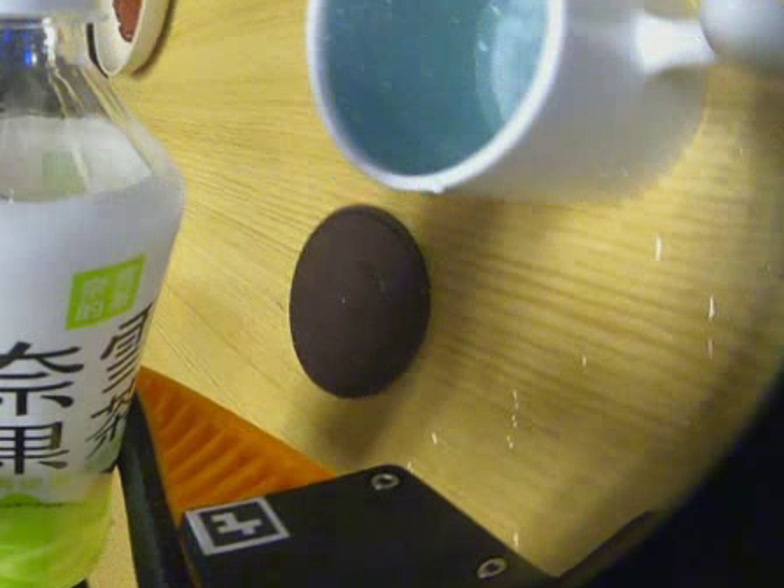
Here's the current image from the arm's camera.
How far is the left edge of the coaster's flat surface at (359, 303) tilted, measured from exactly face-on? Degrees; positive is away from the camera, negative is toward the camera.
45

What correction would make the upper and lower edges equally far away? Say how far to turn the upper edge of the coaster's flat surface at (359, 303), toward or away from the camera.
Turn it away from the camera by 4°.

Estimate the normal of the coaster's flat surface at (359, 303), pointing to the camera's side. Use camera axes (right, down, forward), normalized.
x=-0.66, y=0.05, z=-0.75

